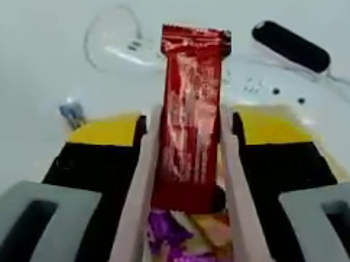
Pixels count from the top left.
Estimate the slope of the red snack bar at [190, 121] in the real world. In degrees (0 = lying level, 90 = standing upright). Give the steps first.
Ends: upper [197, 27]; lower [183, 212]
Axis, lower to upper (right, down, forward): [0.09, -0.98, 0.17]
Up: [-0.06, -0.47, -0.88]
Result: 18°.
